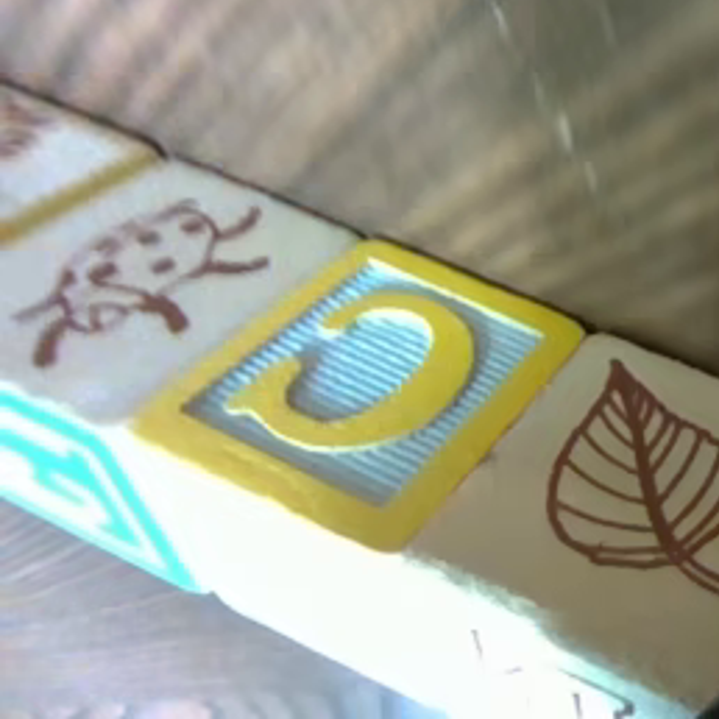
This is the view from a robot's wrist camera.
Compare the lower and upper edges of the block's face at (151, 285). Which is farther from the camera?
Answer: Upper
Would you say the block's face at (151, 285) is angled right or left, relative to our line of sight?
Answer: Left
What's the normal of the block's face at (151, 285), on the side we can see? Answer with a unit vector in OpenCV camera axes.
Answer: [-0.28, -0.60, -0.75]
